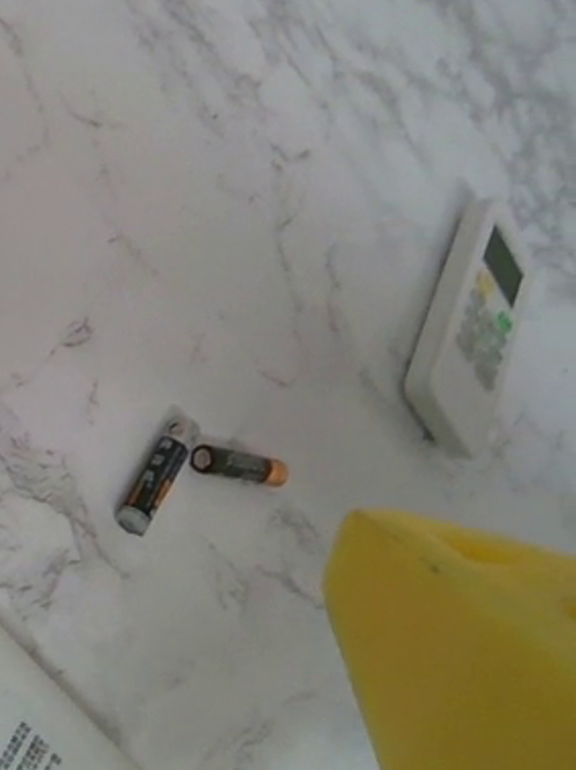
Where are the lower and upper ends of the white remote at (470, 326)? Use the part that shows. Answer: (441, 449) and (501, 200)
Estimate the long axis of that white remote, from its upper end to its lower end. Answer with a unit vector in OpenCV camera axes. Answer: x=-0.28, y=0.84, z=-0.47
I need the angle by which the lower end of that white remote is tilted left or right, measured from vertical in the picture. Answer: 14 degrees left.
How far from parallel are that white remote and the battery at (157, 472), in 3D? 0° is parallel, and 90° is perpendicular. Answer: 10 degrees.
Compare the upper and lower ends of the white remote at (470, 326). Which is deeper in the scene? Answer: Upper.
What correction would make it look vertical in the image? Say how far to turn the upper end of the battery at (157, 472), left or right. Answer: Turn it 29 degrees left.
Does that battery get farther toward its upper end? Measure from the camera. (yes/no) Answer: Yes.
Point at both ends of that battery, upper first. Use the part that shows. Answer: (189, 416) and (126, 529)
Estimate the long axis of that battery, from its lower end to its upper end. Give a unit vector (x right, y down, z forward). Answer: x=0.34, y=-0.73, z=0.59
